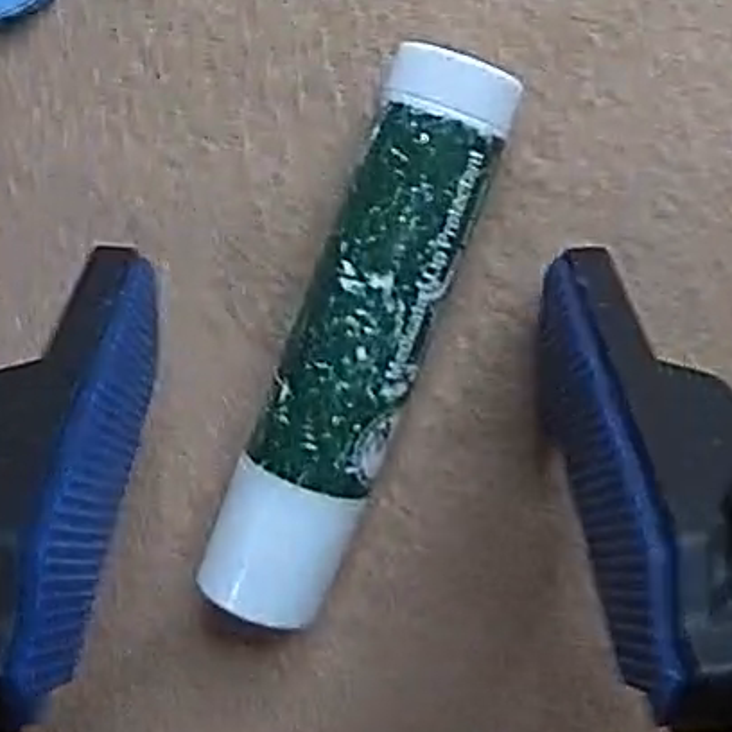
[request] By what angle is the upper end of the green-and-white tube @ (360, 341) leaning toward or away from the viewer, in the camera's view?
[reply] 8° toward
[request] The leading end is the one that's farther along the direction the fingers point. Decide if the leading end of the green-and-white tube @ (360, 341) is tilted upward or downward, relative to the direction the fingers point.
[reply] up
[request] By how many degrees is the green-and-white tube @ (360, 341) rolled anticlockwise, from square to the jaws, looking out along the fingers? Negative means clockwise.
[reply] -23
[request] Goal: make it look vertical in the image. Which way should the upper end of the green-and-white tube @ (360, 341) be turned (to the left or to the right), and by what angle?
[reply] turn it 22° left
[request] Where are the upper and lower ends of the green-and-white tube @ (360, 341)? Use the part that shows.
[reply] (470, 57) and (243, 620)
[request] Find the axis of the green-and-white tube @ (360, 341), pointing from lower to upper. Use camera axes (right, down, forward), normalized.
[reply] [0.36, -0.92, -0.14]
